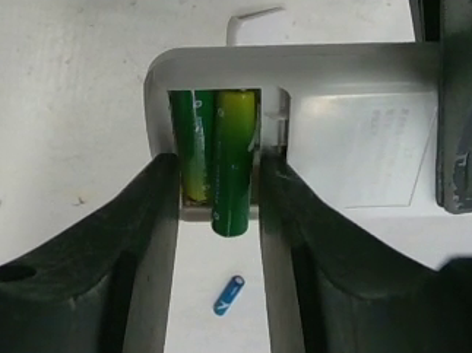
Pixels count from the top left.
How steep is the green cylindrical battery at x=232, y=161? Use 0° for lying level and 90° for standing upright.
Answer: 5°
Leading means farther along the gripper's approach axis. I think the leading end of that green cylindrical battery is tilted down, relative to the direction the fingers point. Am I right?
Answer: Nope
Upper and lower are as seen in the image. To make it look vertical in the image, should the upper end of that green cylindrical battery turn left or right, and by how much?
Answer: Turn it 3° left
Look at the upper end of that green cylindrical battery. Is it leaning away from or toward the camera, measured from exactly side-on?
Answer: Toward
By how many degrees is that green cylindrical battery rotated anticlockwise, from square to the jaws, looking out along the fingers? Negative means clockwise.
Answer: -2
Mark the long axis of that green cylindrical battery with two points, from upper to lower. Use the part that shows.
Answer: x=235, y=90 and x=228, y=235
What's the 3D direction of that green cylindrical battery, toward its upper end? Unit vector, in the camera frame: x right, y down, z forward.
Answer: (0.04, -0.76, -0.65)
